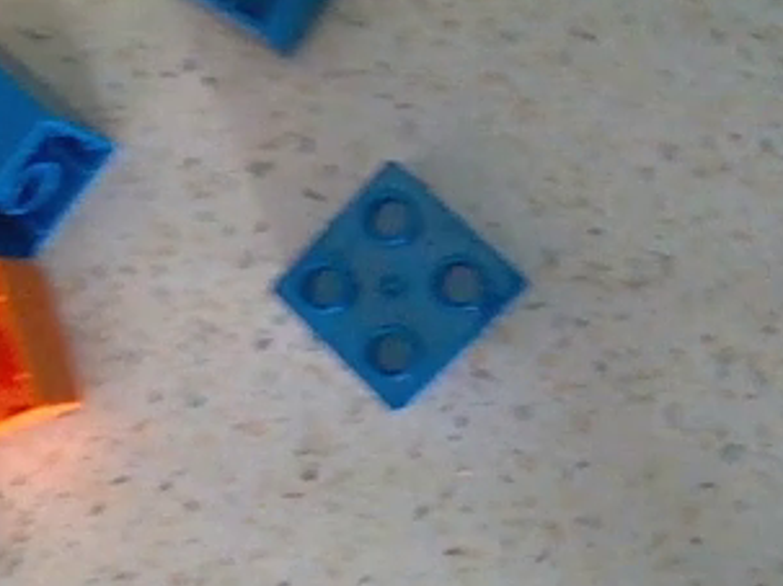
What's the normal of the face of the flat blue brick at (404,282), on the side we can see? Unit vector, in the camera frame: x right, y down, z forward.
(-0.13, -0.07, -0.99)
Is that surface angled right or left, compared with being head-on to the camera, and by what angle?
7° left
